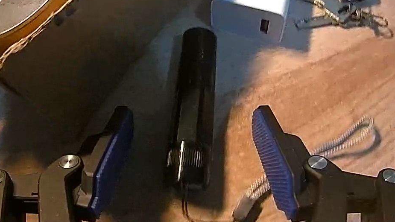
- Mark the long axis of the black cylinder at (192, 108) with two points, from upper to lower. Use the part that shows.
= (199, 28) and (185, 188)
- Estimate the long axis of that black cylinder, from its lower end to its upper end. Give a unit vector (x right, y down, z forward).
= (0.07, -0.89, 0.45)
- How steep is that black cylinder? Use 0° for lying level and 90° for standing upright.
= 3°.
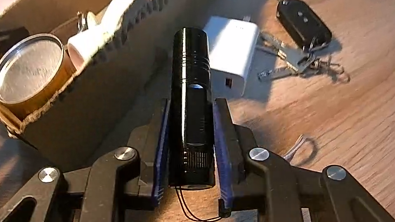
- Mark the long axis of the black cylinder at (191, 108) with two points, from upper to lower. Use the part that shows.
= (190, 27) and (191, 189)
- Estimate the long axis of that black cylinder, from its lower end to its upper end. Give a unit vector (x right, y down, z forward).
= (-0.02, -0.93, 0.37)
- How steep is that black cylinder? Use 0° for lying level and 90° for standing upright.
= 7°.
